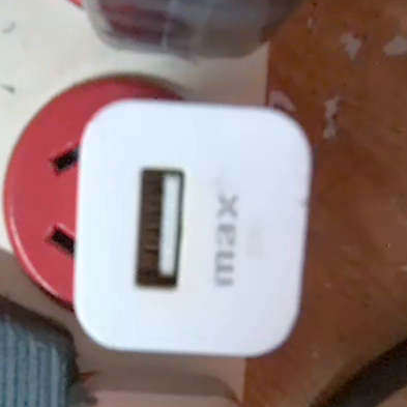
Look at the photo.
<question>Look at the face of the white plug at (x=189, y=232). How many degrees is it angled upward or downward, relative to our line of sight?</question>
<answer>6 degrees downward</answer>
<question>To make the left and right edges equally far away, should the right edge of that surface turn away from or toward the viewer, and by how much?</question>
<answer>turn it 1 degree away from the viewer</answer>
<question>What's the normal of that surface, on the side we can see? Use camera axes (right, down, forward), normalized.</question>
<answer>x=0.00, y=0.07, z=-1.00</answer>
